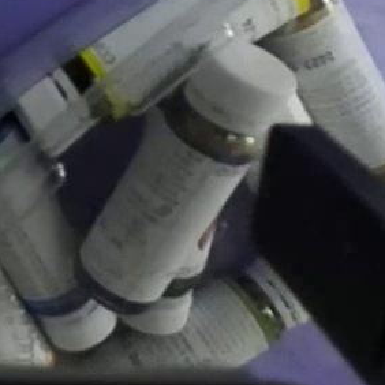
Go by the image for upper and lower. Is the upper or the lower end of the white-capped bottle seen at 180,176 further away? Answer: lower
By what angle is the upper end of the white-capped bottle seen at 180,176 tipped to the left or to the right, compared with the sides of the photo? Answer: right by 32°
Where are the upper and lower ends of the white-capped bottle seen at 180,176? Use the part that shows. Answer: 260,49 and 101,301
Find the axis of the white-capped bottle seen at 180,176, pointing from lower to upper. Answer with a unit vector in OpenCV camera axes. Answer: [0.47, -0.75, -0.47]
